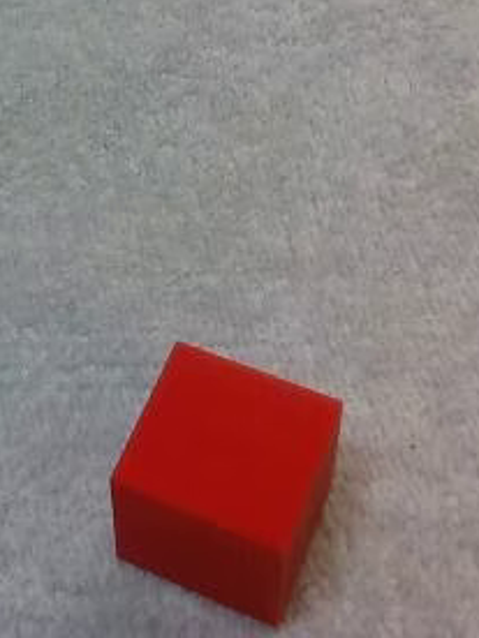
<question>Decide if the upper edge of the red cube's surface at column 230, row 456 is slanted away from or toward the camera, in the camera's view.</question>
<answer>away</answer>
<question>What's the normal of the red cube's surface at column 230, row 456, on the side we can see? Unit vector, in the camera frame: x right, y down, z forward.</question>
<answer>(0.05, -0.53, -0.85)</answer>
